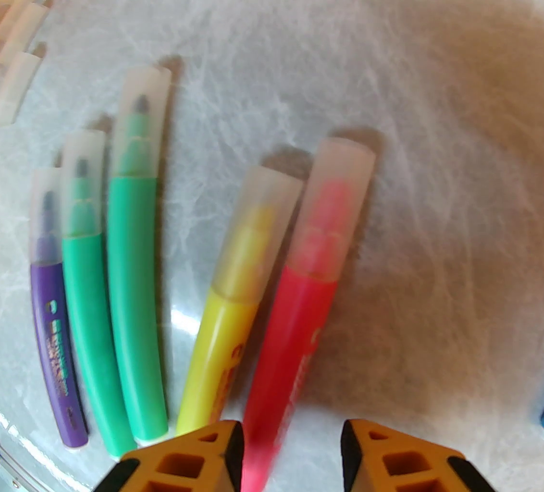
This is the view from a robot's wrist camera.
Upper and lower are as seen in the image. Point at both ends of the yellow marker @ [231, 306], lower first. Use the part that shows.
[190, 438] and [279, 172]
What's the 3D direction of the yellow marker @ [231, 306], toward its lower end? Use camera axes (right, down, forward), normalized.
[-0.33, 0.94, 0.06]
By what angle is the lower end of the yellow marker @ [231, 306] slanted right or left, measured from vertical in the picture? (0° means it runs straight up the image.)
18° left
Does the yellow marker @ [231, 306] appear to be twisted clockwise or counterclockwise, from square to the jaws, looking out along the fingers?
clockwise
